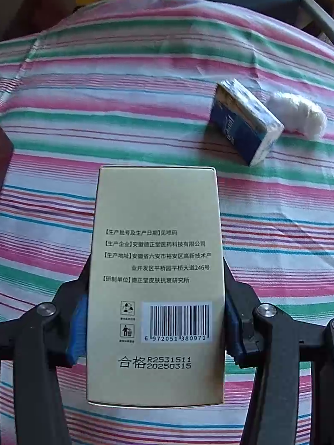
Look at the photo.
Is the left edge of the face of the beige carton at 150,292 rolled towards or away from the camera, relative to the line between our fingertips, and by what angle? away from the camera by 1 degree
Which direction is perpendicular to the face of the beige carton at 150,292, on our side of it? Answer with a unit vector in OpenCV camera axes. x=0.03, y=-0.35, z=-0.94
